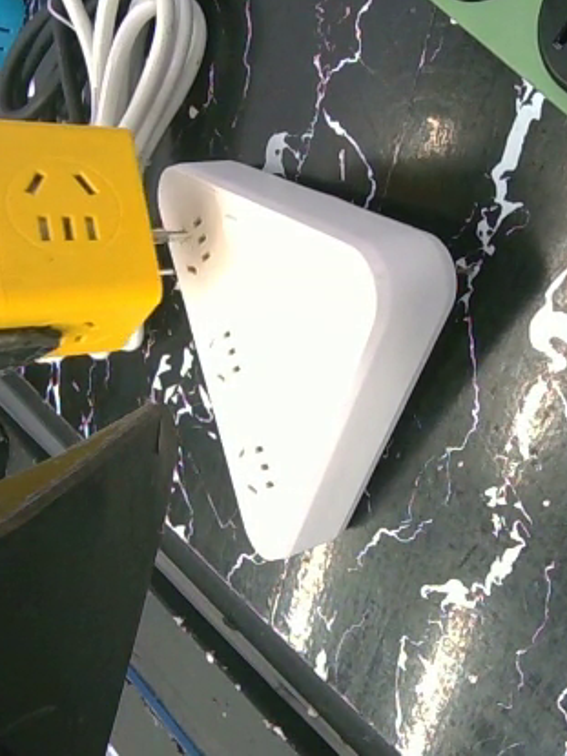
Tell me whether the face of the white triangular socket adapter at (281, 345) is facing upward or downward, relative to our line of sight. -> down
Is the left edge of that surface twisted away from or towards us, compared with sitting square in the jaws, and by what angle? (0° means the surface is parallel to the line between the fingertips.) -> 48 deg away
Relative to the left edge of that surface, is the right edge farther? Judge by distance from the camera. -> no
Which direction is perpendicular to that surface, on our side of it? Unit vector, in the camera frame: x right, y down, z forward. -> (-0.83, 0.22, -0.52)
